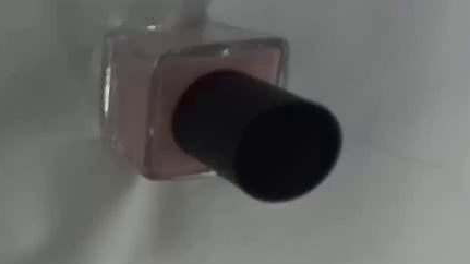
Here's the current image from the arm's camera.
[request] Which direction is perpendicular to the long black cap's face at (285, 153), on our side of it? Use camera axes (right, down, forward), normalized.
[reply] x=0.30, y=0.17, z=-0.94
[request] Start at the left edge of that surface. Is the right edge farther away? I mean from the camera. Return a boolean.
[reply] True
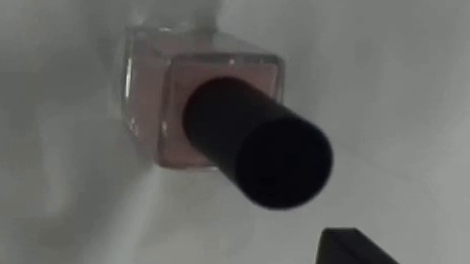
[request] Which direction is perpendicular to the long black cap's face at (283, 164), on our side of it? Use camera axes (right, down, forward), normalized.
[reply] x=0.25, y=0.20, z=-0.95
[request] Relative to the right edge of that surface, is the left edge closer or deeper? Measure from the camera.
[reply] Closer
